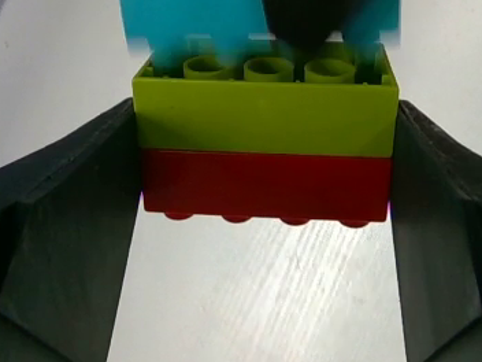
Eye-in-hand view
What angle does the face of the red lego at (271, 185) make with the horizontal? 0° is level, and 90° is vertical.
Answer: 40 degrees
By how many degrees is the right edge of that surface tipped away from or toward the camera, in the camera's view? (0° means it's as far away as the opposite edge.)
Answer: 7 degrees toward the camera
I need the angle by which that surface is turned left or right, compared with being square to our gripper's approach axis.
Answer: 5 degrees left
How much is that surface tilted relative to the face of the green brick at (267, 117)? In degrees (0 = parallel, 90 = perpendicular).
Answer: 1 degree
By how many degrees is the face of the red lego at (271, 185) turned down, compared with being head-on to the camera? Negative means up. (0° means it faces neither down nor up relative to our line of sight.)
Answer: 35
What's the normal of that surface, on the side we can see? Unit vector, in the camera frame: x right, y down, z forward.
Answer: x=-0.15, y=0.57, z=-0.81
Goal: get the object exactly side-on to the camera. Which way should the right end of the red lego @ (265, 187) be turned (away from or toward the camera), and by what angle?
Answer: turn it 7 degrees away from the camera
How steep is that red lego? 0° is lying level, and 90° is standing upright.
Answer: 19 degrees
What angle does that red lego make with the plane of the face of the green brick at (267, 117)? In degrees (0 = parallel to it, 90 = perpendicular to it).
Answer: 1 degree
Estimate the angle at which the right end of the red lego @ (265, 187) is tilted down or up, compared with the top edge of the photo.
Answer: 1 degree down
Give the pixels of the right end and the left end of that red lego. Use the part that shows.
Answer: (391, 190) and (138, 184)
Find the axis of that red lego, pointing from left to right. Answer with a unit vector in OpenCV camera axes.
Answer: x=0.99, y=0.03, z=-0.17
